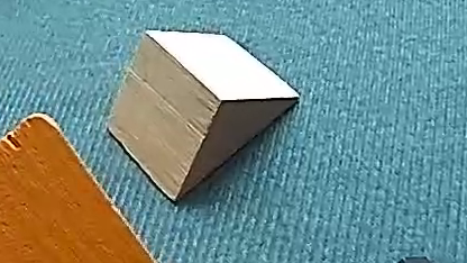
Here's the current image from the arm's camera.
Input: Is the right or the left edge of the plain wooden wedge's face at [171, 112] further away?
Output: Left
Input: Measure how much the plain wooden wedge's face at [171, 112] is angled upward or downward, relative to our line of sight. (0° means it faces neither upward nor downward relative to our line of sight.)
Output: 1 degree down
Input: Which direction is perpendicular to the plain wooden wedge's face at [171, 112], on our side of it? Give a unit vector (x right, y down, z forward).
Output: [-0.65, 0.03, -0.76]
